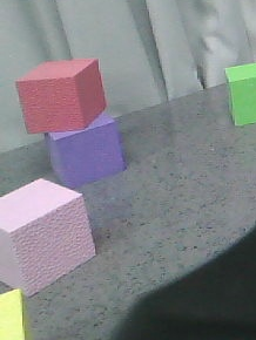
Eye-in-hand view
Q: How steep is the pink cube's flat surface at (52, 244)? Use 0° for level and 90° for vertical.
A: 90°.
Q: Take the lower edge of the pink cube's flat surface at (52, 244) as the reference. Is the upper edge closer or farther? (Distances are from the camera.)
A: Closer.
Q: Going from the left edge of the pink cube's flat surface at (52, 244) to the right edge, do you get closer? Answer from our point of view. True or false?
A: False.
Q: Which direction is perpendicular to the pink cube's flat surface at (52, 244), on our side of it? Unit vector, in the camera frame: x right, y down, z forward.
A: [0.58, 0.25, -0.78]
